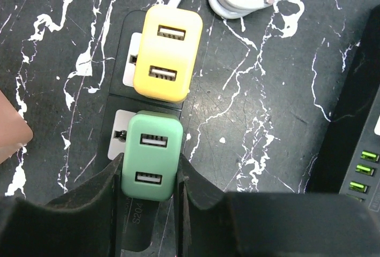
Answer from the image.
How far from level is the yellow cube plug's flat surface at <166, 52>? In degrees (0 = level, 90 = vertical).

3 degrees.

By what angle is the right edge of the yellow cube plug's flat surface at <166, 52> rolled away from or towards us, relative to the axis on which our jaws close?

4 degrees towards us.

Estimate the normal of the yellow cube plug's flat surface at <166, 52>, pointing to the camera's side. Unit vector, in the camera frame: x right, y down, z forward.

x=0.06, y=0.12, z=-0.99

